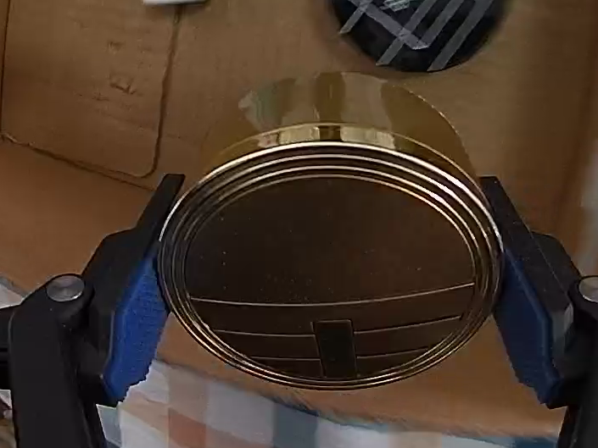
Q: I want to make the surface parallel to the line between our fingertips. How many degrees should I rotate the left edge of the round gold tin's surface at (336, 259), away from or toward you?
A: Turn it 2° toward me
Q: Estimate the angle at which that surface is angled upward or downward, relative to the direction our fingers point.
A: 1° upward
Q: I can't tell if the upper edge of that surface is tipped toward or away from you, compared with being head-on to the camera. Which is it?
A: Toward me
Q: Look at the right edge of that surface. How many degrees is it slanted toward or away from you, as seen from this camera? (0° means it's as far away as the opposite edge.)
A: 2° toward me
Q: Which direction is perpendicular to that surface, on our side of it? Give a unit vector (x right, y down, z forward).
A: x=-0.09, y=0.54, z=-0.84
